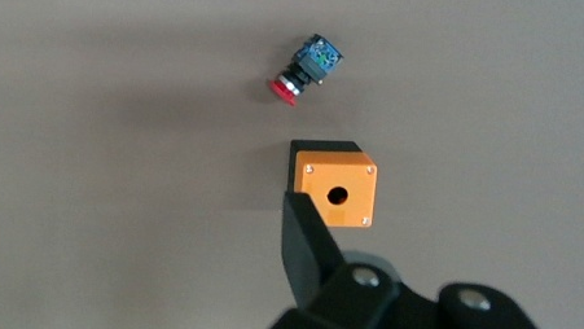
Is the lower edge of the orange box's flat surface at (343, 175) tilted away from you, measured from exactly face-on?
yes

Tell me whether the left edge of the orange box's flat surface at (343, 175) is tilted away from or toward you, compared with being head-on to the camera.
toward

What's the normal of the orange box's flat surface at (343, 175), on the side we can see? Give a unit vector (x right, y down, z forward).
x=0.17, y=0.45, z=-0.88

